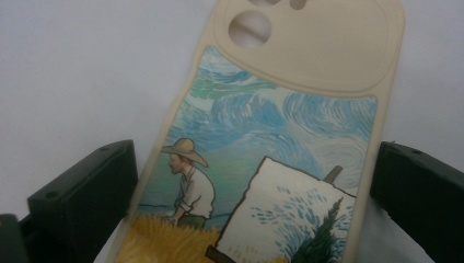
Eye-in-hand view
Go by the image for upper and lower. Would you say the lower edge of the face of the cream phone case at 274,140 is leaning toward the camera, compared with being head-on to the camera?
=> Yes
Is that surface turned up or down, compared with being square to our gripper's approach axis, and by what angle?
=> 32° up
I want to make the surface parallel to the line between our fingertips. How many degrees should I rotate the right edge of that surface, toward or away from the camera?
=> Turn it 2° away from the camera
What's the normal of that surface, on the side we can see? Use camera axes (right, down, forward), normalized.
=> x=-0.03, y=-0.24, z=-0.97
